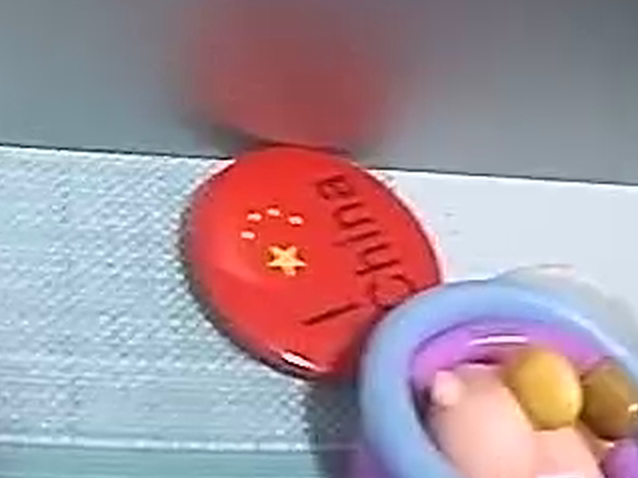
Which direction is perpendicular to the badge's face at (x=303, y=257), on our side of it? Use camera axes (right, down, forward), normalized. [0.38, -0.54, -0.75]
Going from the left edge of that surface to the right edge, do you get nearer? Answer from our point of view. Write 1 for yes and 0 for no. 0
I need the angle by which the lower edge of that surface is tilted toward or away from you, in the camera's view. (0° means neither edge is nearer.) 35 degrees toward.
